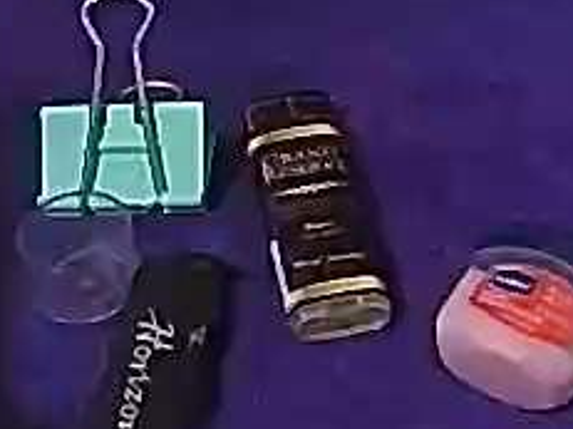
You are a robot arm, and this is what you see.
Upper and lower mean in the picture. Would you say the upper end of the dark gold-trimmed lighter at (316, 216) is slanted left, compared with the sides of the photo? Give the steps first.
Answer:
Ends: upper (287, 92); lower (345, 341)
Result: Yes
